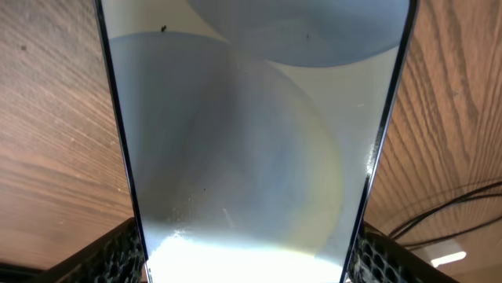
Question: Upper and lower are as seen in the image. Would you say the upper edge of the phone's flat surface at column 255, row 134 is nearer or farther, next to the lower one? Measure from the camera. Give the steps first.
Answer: Normal (right, down, forward): [-0.04, 0.37, -0.93]
Result: Nearer

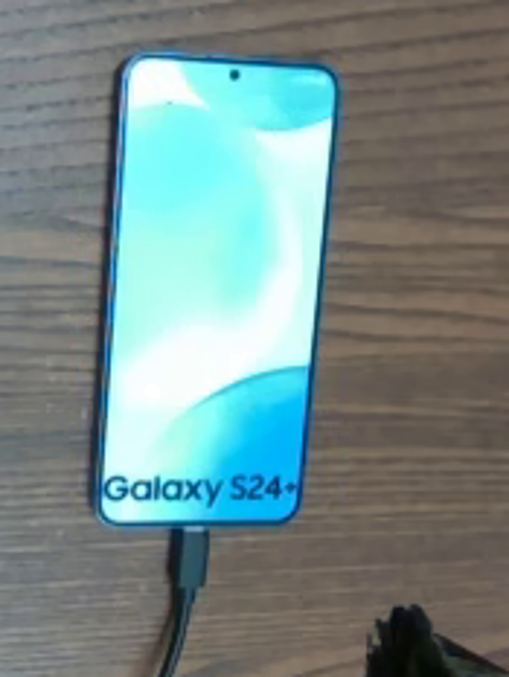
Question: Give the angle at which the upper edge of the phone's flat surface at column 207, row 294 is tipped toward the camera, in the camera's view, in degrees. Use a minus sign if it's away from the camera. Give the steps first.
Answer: Normal (right, down, forward): [0.44, 0.15, -0.88]
Result: 6

